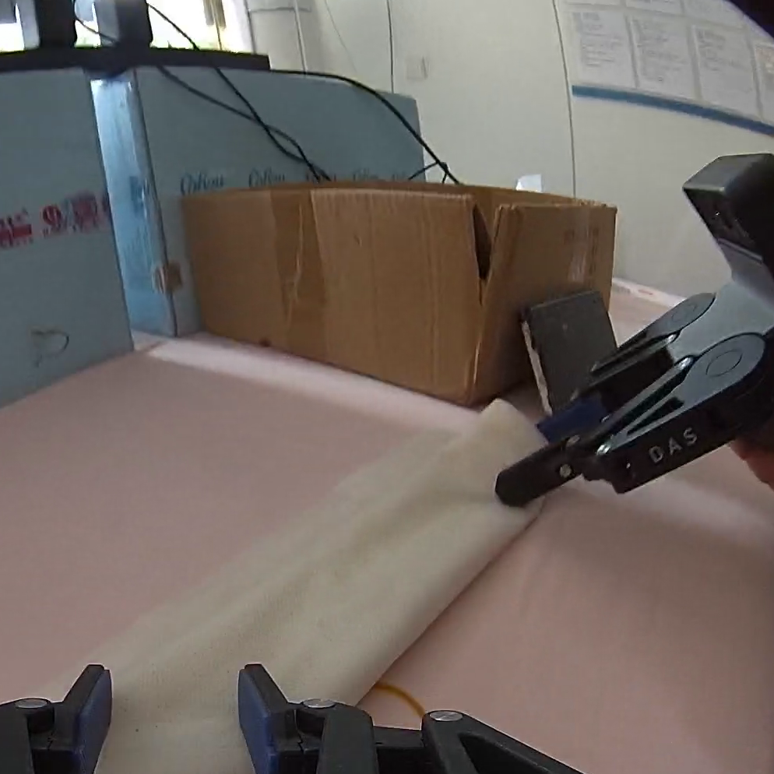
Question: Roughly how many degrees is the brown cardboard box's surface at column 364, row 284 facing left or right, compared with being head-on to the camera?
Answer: left by 40°

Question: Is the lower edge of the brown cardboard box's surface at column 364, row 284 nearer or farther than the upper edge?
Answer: farther

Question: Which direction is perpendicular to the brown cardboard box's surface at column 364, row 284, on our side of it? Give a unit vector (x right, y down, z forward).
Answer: (-0.62, 0.32, -0.72)

